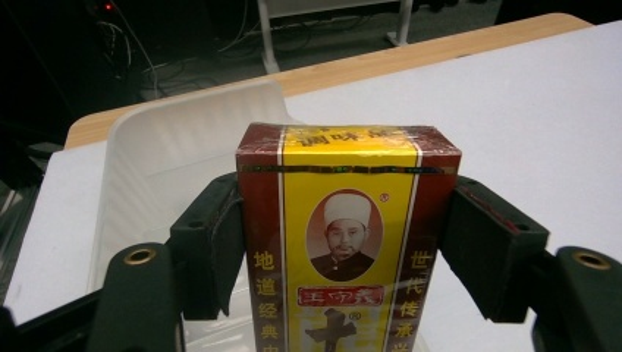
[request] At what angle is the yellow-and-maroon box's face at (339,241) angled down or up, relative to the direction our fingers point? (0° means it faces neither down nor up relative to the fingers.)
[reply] 8 degrees down.
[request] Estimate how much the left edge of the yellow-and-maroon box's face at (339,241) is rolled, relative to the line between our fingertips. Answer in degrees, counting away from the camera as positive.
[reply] -1
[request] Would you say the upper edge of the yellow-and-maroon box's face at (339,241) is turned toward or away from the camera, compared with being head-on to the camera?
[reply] Toward the camera.
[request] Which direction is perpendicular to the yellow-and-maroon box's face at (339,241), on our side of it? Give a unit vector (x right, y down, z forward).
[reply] [0.01, 0.43, -0.90]
